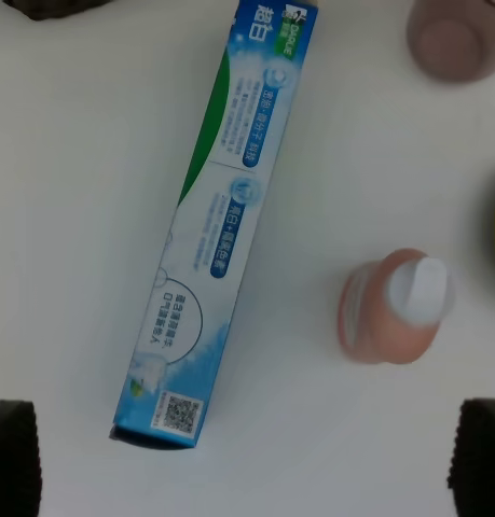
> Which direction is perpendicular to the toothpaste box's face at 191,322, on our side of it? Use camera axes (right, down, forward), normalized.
[0.09, -0.15, -0.98]
